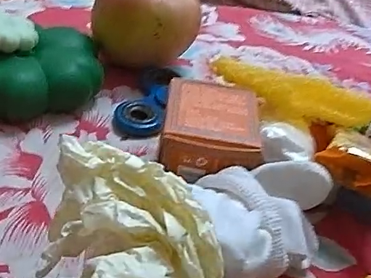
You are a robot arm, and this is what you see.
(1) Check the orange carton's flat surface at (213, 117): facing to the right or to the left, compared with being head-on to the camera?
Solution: To the right
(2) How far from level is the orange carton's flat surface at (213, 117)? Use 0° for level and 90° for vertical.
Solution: 2°
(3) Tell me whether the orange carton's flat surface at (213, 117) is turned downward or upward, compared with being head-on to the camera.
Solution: Upward
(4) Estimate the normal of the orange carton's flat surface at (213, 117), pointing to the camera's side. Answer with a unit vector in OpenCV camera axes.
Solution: (0.17, -0.77, -0.61)
